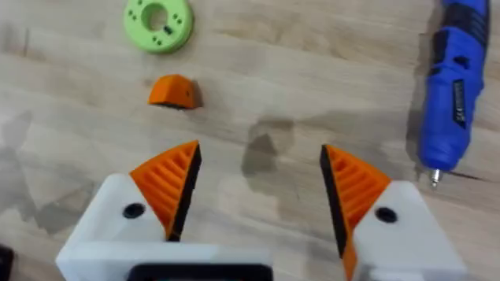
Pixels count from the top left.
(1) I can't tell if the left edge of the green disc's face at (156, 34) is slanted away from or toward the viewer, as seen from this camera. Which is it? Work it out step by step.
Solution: Normal (right, down, forward): x=-0.16, y=0.01, z=-0.99
Result: away
